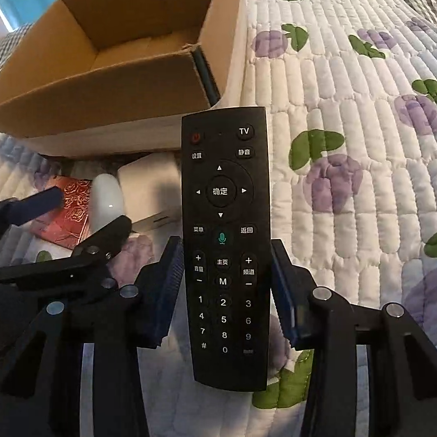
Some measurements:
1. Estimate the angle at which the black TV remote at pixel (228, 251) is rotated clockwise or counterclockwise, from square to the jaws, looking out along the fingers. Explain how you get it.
Ends: upper (224, 107); lower (232, 392)
Axis, lower to upper (right, down, forward): x=-0.03, y=-1.00, z=-0.05
Fingers: x=0.03, y=-0.40, z=0.91
Result: 2° CCW.
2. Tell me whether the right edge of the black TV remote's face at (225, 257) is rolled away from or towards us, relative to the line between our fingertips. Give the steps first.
Normal (right, down, forward): x=-0.26, y=0.05, z=-0.97
Line between the fingertips: x=1.00, y=0.00, z=-0.03
Result: Towards.
